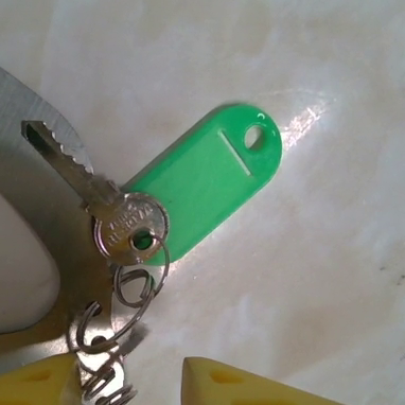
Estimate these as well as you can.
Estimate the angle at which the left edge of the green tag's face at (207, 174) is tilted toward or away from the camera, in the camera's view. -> 24 degrees toward.
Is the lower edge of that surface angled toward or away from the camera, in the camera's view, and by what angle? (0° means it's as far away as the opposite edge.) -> 8 degrees away.
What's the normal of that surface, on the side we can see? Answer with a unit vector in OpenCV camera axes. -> [0.39, 0.19, -0.90]
